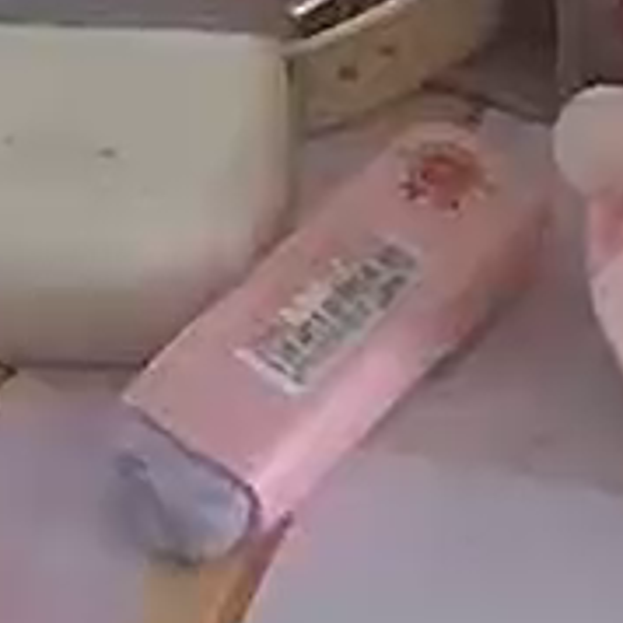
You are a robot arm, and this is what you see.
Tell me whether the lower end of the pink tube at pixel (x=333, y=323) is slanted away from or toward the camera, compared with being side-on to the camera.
toward the camera
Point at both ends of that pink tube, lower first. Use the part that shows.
(x=139, y=528) and (x=531, y=121)
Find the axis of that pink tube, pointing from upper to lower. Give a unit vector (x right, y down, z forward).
x=-0.61, y=0.62, z=-0.49
